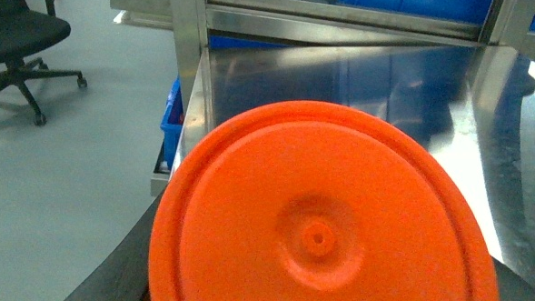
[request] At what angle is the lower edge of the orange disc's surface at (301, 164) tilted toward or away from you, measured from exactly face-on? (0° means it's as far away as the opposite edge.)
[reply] away from me by 3°
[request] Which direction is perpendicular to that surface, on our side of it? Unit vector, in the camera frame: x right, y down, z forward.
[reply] [-0.02, 0.02, -1.00]
